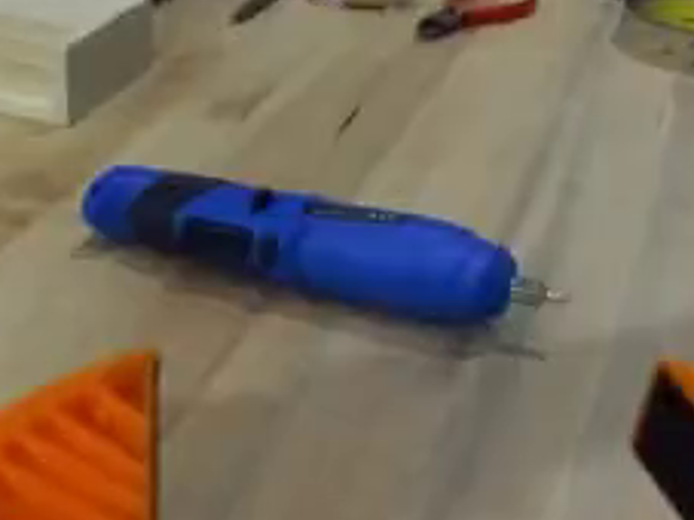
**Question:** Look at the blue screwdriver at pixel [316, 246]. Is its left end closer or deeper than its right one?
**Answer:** deeper

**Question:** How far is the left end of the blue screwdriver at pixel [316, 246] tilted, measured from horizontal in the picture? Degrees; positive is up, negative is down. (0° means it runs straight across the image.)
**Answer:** 12

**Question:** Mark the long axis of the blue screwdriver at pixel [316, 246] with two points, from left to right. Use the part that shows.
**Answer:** [84, 196] and [563, 299]

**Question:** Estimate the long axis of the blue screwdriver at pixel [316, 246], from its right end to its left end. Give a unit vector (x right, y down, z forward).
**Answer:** x=-0.95, y=-0.21, z=0.25

